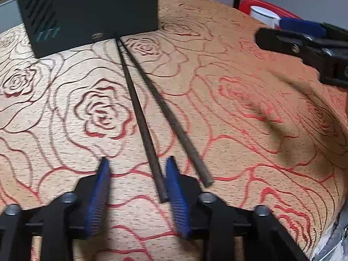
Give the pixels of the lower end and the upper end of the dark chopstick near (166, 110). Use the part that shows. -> (210, 185) and (117, 37)
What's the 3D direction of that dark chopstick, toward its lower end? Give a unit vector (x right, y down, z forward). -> (0.44, 0.74, -0.51)
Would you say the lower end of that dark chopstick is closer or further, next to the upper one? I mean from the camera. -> Closer.
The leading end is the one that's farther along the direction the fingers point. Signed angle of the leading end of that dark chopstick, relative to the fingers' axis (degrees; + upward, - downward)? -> 31
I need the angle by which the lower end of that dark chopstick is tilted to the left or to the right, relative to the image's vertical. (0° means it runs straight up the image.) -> 32 deg to the right.
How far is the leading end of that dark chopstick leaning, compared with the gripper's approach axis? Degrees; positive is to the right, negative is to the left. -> -22
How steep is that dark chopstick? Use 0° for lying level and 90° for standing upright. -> 0 deg.
